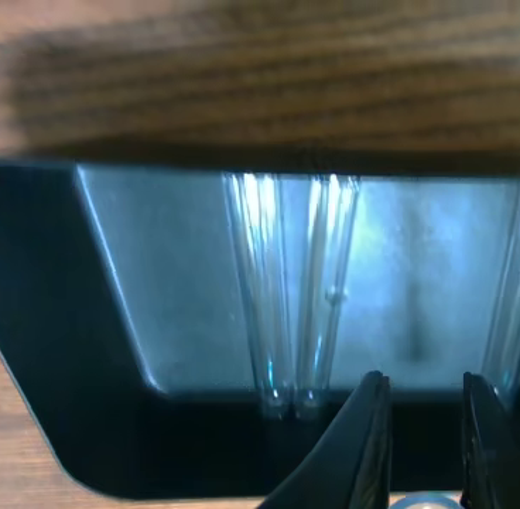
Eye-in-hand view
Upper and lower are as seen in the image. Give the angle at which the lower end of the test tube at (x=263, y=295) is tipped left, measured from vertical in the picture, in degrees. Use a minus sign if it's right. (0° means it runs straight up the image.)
-7
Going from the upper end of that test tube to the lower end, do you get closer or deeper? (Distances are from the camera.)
deeper
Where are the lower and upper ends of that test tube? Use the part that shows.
(x=279, y=418) and (x=247, y=173)
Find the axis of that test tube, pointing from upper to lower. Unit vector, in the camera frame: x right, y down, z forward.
x=0.10, y=0.88, z=0.47
